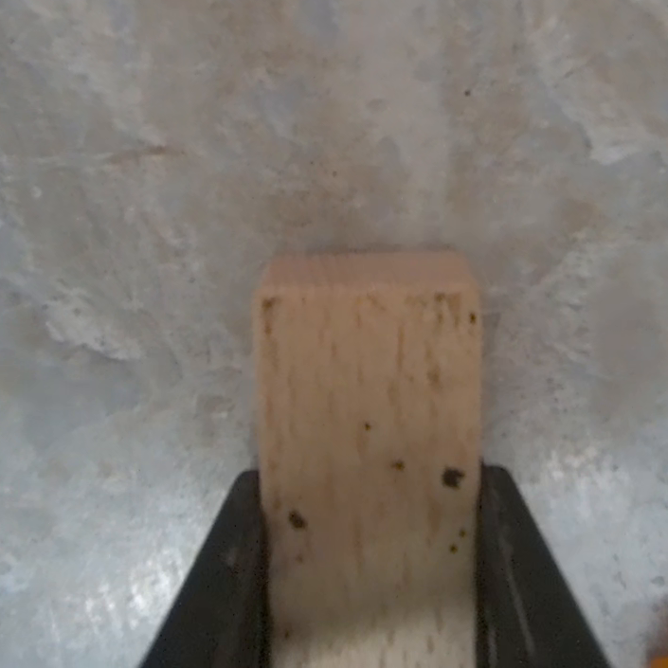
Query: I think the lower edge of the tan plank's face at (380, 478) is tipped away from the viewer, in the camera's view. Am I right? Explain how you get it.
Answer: Normal (right, down, forward): x=-0.04, y=0.40, z=-0.92
Result: Yes
